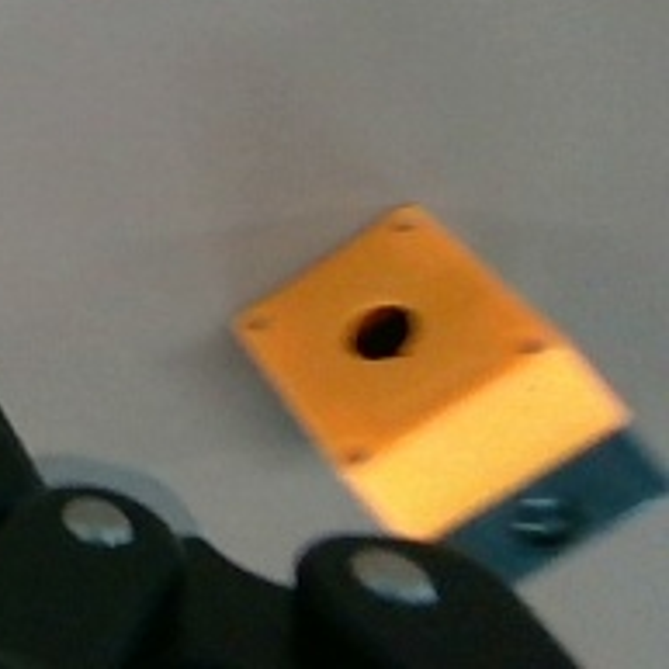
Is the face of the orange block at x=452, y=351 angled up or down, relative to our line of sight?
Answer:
up
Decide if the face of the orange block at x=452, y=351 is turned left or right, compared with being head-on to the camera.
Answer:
left
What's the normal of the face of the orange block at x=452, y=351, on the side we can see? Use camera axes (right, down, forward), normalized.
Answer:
[-0.44, -0.56, -0.70]
